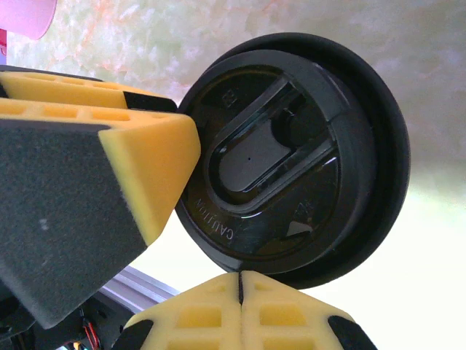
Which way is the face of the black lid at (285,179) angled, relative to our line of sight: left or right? left
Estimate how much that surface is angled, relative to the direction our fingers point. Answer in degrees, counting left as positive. 34
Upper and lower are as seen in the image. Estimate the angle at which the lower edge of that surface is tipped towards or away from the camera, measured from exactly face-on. away by 6 degrees
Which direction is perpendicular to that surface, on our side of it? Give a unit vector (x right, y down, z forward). [-0.55, 0.08, -0.83]
